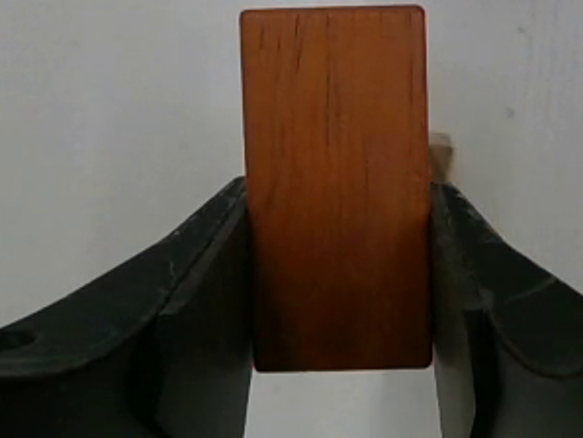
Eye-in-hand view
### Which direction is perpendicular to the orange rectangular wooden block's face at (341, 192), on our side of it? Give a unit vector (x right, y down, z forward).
x=-0.13, y=0.23, z=-0.96

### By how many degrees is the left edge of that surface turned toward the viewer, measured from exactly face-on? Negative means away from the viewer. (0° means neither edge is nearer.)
-4

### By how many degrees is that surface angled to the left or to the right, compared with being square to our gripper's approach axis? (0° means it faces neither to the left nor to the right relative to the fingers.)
left by 2 deg

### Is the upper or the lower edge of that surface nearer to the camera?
upper

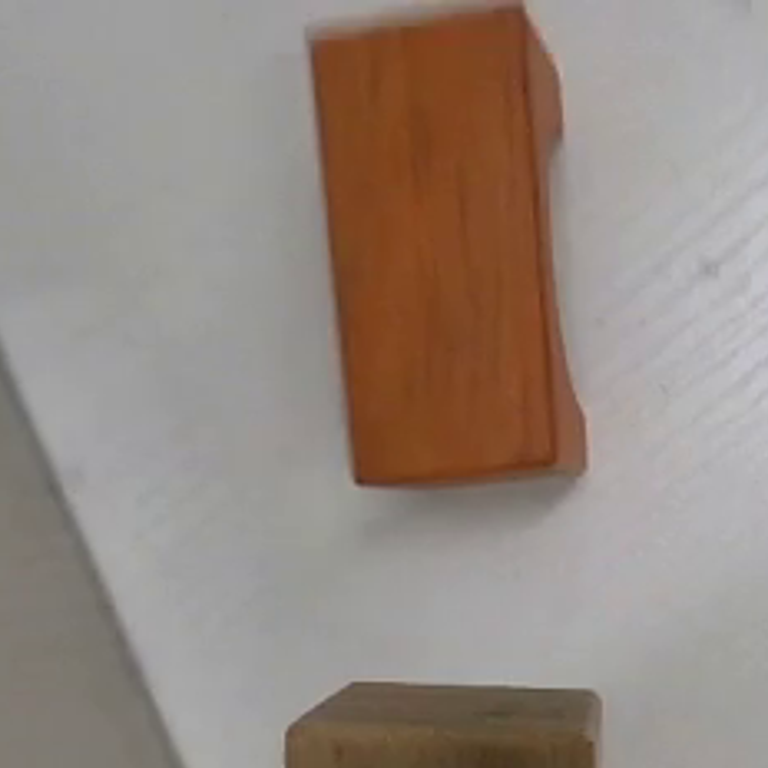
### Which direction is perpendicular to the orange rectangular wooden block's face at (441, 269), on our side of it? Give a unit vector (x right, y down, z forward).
x=-0.27, y=-0.09, z=-0.96

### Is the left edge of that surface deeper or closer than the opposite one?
deeper

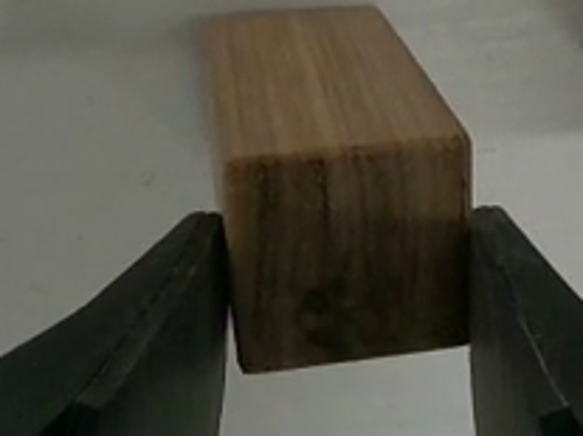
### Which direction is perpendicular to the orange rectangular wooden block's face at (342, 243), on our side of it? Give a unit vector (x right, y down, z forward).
x=0.05, y=0.42, z=-0.91

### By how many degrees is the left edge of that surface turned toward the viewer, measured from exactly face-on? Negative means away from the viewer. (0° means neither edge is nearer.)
6

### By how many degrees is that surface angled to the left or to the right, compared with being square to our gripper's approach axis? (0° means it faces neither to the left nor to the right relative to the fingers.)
right by 9 deg

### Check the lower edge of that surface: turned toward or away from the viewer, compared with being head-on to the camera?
away

